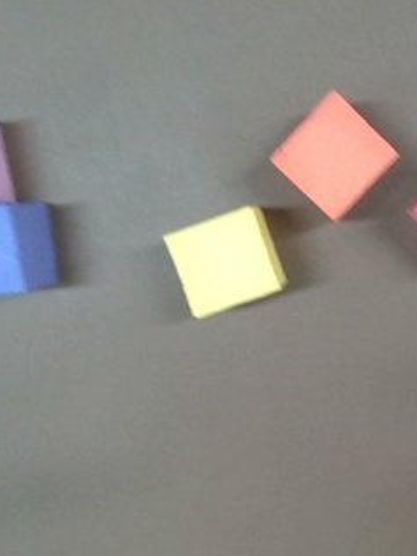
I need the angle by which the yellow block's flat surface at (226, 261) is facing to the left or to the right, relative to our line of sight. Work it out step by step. Normal (right, down, forward): x=-0.19, y=0.09, z=-0.98
Result: 10° to the left
